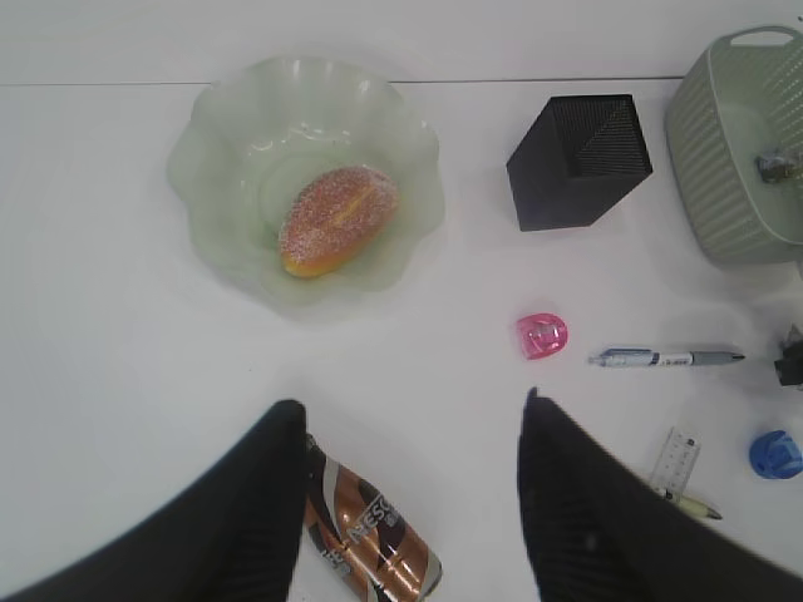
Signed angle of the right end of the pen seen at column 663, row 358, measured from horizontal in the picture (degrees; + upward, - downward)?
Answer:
0
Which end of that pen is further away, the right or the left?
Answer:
Right
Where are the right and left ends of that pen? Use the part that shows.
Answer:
column 744, row 359 and column 588, row 358
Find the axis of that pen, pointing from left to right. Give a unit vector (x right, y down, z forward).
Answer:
[0.99, 0.02, 0.17]
